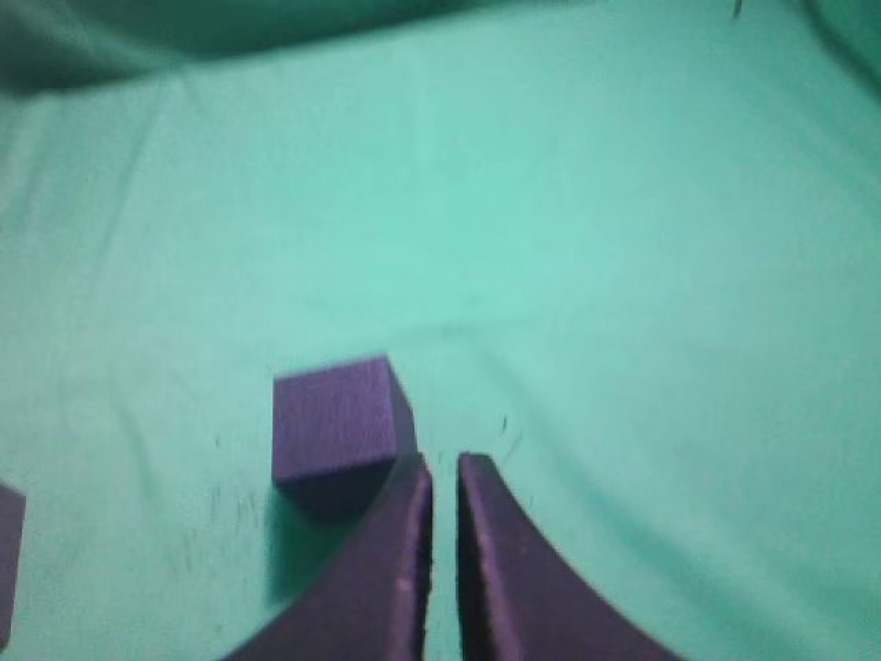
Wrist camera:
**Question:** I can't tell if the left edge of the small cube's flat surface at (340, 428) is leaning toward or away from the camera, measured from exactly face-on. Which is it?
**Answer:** Away from the camera.

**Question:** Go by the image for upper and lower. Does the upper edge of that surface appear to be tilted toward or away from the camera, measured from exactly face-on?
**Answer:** Away from the camera.

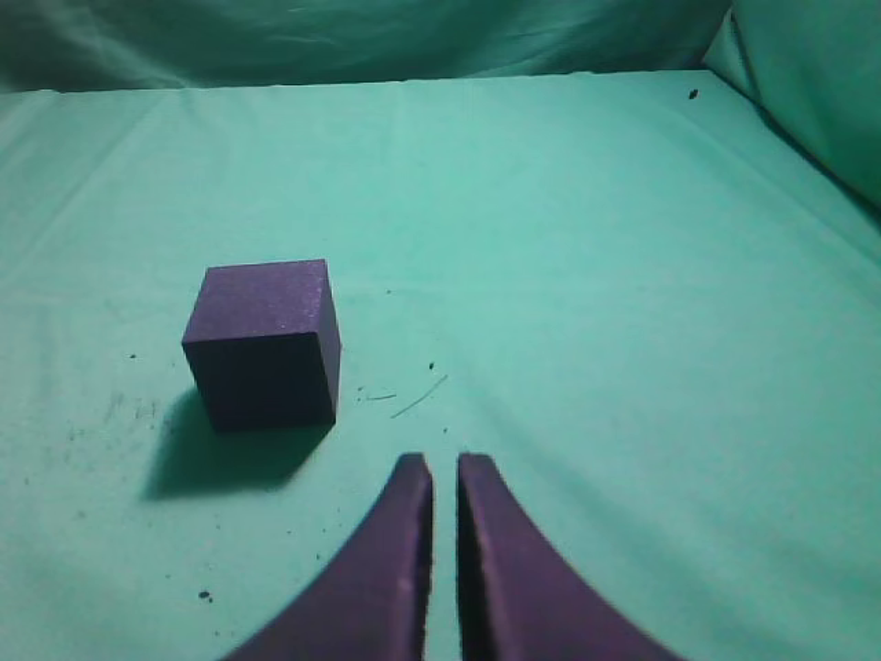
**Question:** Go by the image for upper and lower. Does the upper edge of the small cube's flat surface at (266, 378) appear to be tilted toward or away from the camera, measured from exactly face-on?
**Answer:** Toward the camera.

